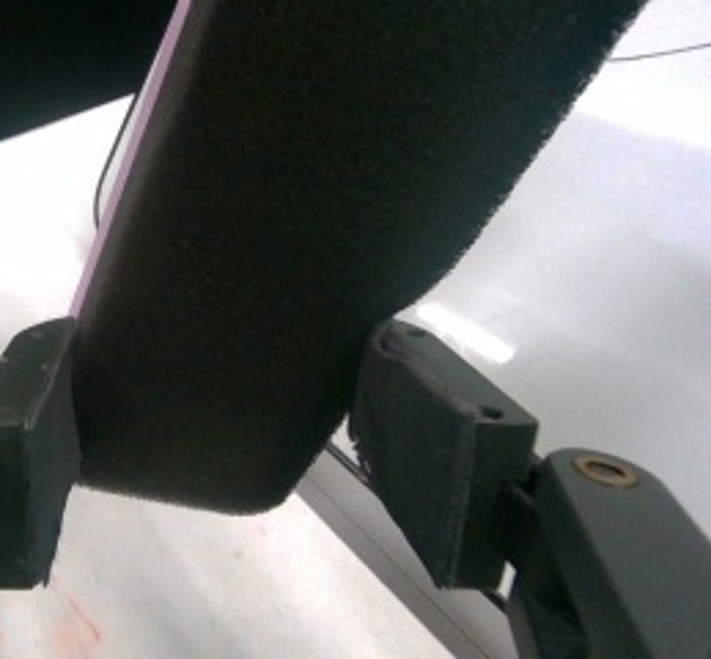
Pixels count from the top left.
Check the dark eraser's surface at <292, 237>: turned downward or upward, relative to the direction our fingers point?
Downward
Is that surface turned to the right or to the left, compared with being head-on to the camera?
To the right
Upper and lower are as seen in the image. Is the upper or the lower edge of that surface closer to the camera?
The upper edge
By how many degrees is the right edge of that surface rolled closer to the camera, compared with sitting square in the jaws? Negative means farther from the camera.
1
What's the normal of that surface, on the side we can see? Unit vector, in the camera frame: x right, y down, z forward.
[0.26, 0.47, -0.84]
